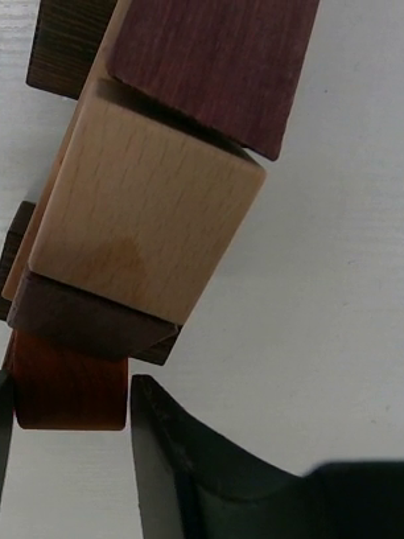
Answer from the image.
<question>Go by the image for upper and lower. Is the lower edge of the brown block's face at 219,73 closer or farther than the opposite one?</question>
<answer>Closer</answer>
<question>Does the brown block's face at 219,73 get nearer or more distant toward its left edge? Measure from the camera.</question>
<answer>Nearer</answer>
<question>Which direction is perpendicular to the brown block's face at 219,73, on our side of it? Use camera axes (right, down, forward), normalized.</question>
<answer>(0.46, -0.26, -0.85)</answer>
